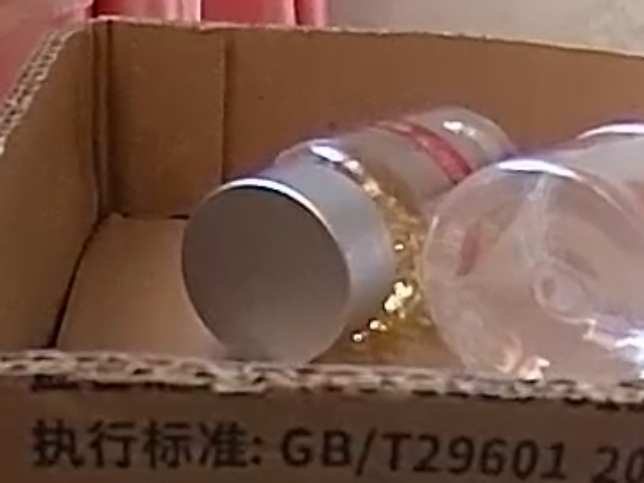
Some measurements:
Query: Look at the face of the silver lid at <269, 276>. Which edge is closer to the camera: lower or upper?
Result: Upper
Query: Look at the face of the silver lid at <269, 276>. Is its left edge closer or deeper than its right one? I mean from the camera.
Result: Deeper
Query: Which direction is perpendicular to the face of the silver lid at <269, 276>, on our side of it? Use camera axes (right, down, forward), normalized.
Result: x=-0.47, y=0.20, z=-0.86
